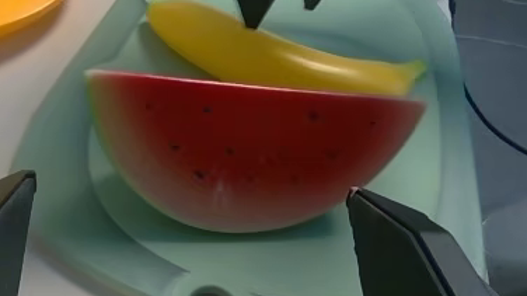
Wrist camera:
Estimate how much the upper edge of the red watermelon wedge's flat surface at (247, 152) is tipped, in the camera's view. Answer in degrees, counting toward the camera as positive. 25
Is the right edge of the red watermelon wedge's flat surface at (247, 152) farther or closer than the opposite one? farther
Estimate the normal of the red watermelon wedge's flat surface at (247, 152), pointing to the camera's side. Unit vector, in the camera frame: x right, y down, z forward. [0.28, 0.40, -0.87]
